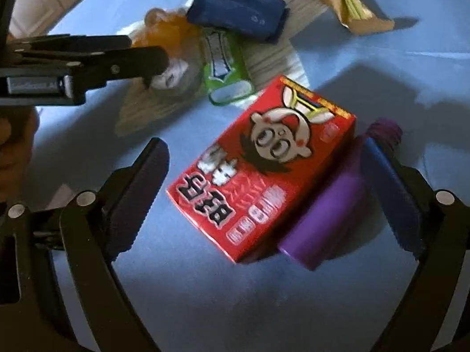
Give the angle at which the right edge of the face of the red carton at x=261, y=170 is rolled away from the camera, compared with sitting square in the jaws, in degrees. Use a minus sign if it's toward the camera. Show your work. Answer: Normal (right, down, forward): [-0.26, -0.28, -0.92]
Line between the fingertips: [1.00, 0.02, -0.09]
Result: -11
